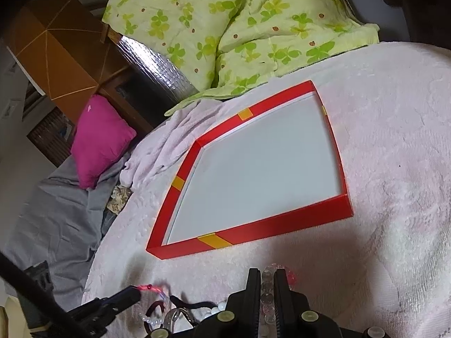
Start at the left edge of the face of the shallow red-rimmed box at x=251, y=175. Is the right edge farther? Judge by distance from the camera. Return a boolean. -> False
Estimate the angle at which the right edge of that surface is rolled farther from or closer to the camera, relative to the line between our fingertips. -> 31 degrees closer.
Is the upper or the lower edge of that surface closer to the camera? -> Lower.
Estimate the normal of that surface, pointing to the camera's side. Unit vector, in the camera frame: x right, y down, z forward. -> [-0.61, -0.65, -0.45]
